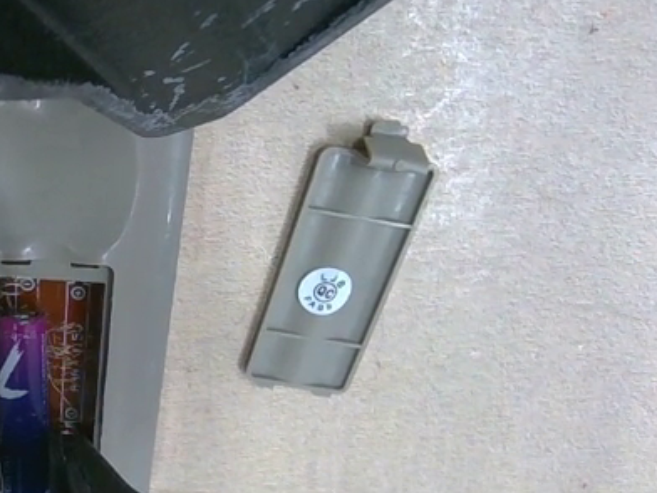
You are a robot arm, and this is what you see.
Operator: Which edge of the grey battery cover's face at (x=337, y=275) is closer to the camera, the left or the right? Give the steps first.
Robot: Normal (right, down, forward): x=0.29, y=0.43, z=-0.86
Result: Left
